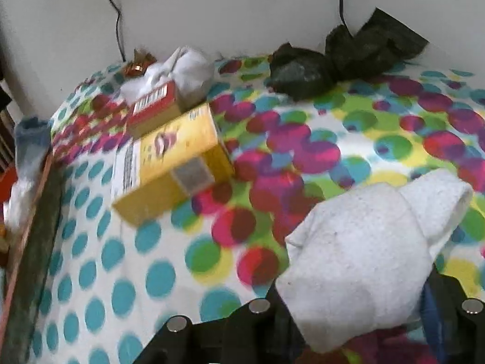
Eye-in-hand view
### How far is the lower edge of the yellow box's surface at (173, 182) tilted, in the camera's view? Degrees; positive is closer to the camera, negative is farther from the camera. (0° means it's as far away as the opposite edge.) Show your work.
Normal (right, down, forward): [0.28, 0.64, -0.72]
Result: -40

